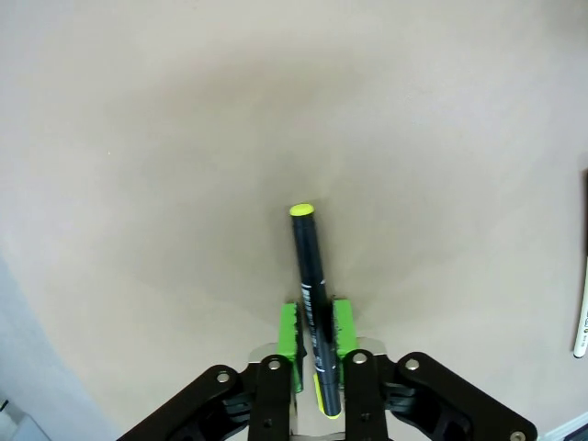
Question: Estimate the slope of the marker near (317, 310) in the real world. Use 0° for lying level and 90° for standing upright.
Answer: 3 degrees.

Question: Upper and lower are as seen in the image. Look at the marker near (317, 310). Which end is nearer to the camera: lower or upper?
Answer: Upper.

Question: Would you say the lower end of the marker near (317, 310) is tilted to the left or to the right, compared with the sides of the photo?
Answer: Right.

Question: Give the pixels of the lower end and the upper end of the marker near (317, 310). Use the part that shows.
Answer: (332, 418) and (301, 204)

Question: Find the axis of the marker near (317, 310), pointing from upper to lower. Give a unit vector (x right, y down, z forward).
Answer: (0.15, 0.94, 0.30)

